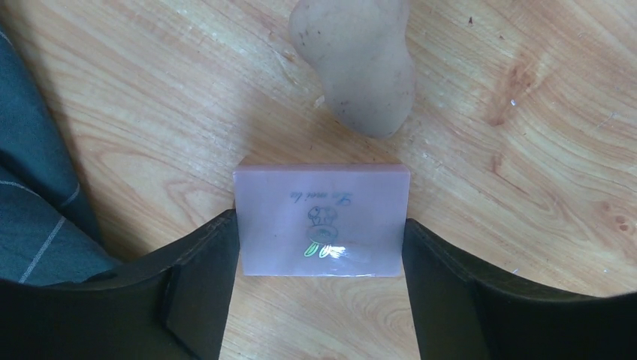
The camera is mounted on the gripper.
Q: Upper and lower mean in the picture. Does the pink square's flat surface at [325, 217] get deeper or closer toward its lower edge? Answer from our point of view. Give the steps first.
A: Normal (right, down, forward): (-0.01, 0.28, -0.96)
Result: Deeper.
